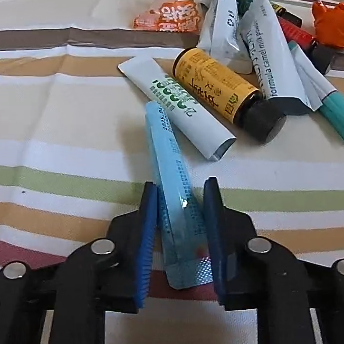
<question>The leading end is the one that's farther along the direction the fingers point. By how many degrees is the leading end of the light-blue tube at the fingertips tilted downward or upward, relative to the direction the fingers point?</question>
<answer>up by 37°</answer>
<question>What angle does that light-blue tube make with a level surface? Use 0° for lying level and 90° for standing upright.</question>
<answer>5°</answer>
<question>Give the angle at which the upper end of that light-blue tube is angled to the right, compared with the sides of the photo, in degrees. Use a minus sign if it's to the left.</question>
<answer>-11</answer>
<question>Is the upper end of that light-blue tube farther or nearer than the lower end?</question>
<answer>farther</answer>
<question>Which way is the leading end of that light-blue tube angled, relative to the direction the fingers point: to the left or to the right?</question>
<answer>left</answer>
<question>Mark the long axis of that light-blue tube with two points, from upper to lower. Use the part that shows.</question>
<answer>(156, 100) and (193, 286)</answer>
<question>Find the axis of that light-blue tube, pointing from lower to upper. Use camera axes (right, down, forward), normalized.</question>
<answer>x=-0.17, y=-0.87, z=0.46</answer>
